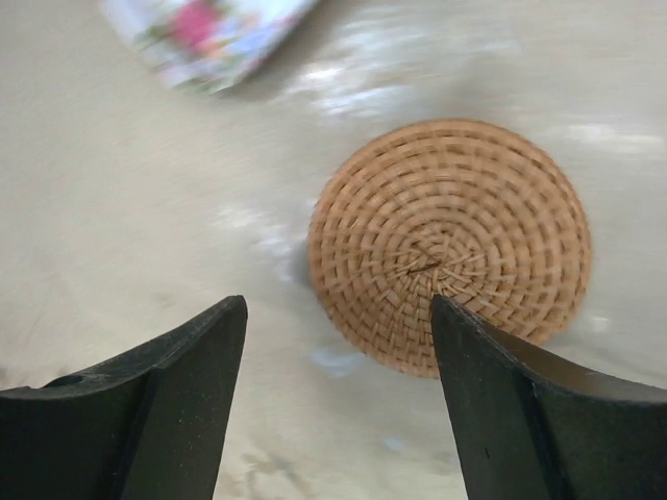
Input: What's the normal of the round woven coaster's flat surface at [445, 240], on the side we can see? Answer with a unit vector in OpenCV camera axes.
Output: (-0.29, 0.25, -0.93)
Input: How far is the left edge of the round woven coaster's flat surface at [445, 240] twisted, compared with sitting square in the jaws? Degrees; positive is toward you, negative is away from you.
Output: -16
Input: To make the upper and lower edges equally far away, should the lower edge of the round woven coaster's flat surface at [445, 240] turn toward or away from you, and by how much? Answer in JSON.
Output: {"turn": "toward", "degrees": 13}
